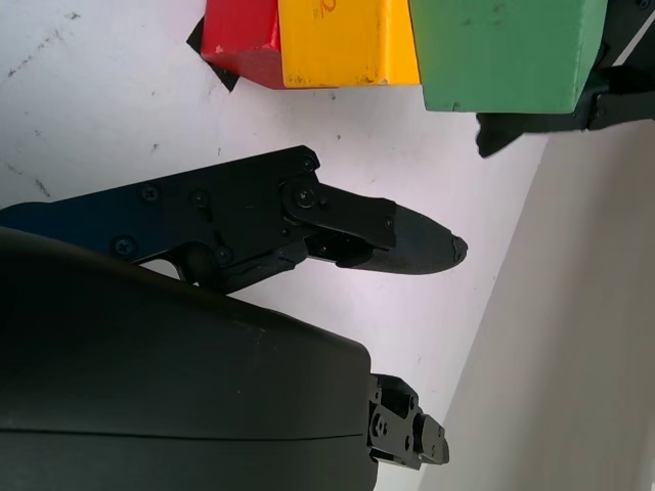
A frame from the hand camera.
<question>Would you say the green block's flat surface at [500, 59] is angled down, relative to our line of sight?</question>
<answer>Yes.</answer>
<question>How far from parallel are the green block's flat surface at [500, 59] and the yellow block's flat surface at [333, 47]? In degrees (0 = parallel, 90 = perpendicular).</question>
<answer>20°.</answer>
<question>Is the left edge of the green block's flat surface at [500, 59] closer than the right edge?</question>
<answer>No.</answer>
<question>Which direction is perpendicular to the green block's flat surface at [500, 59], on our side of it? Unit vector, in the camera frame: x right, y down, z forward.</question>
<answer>(-0.53, 0.63, -0.57)</answer>
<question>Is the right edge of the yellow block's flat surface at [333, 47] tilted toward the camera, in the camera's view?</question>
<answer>Yes.</answer>
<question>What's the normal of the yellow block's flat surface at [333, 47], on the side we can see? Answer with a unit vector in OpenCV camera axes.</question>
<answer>(-0.65, 0.32, -0.69)</answer>
